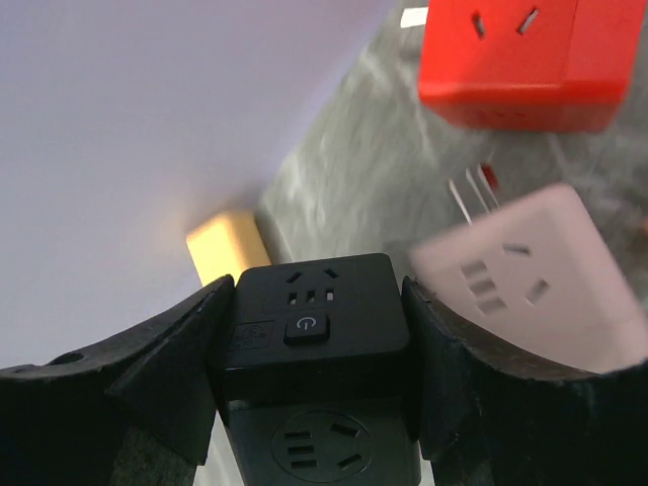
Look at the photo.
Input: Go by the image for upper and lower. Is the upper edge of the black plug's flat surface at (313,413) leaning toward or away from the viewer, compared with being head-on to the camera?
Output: Toward the viewer
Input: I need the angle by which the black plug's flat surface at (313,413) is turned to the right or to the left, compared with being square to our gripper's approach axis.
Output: 0°
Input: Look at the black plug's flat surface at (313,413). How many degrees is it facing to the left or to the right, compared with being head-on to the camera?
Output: To the left by 4°
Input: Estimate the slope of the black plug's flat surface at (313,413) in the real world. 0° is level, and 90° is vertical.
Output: 31°
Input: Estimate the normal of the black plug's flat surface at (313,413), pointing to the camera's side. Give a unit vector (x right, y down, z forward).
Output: [-0.03, 0.28, -0.96]
